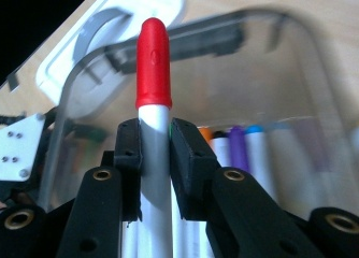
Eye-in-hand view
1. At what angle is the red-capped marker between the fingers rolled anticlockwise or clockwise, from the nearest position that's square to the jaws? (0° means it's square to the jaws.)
clockwise by 2 deg
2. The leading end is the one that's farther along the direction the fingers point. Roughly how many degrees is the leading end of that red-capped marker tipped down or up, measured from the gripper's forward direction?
up by 59 deg
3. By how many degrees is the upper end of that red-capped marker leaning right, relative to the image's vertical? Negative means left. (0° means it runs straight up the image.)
0
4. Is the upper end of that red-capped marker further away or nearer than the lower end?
further away
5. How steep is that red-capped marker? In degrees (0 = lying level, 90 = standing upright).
8 deg
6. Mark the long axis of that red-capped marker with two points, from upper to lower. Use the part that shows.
(153,17) and (153,108)
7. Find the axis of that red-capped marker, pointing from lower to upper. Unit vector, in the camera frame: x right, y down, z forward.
[-0.02, -0.97, 0.23]
